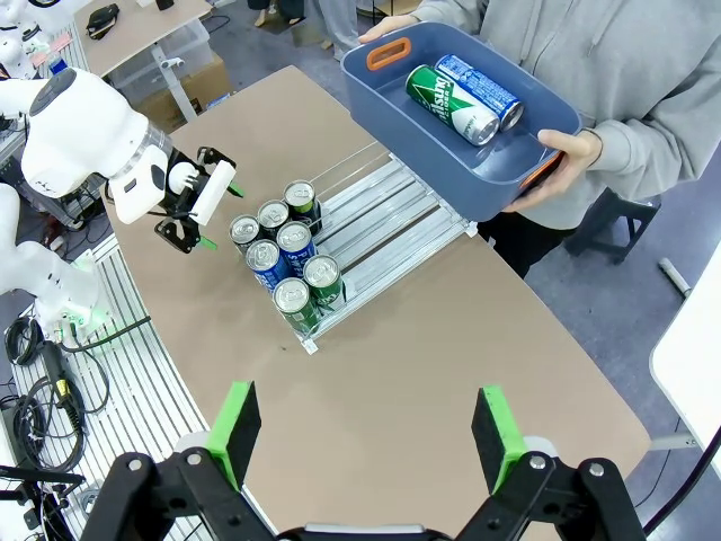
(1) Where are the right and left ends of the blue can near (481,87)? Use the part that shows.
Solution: (521,117) and (439,59)
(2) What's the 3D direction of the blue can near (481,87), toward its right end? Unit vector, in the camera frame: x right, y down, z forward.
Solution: x=0.64, y=0.70, z=-0.31
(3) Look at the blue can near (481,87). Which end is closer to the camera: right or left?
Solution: Right
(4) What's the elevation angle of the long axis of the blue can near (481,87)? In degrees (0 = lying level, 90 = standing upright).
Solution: 1 degree
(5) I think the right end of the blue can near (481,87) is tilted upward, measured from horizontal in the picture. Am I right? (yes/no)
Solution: No
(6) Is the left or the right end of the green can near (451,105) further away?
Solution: Left
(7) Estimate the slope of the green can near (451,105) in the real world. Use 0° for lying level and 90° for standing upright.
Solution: 0 degrees
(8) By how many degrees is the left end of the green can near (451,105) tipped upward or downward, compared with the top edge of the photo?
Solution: 36 degrees up
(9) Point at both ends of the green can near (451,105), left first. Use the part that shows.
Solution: (409,75) and (493,136)
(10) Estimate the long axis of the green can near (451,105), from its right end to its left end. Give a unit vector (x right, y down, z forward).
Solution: x=-0.63, y=-0.70, z=0.35
